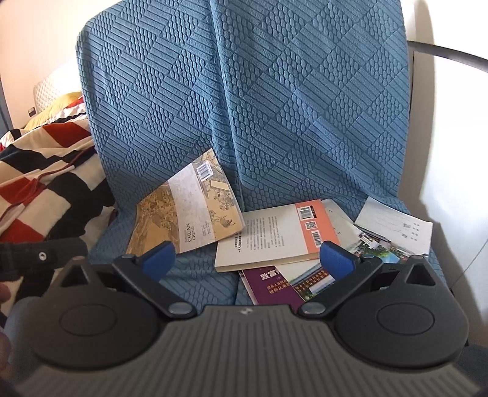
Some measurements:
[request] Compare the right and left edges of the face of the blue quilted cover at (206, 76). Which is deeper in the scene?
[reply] Left.
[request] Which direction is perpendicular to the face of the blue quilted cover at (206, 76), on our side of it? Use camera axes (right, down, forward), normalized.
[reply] [-0.19, 0.52, -0.83]
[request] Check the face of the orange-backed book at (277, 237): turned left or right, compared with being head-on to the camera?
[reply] Left.
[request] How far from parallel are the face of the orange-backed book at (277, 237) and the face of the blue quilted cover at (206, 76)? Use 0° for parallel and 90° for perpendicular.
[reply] 87 deg.
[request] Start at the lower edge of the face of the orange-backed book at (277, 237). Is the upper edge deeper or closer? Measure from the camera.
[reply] Deeper.
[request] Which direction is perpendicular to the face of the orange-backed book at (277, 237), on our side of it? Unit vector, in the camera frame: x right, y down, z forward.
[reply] [-0.20, -0.82, -0.54]
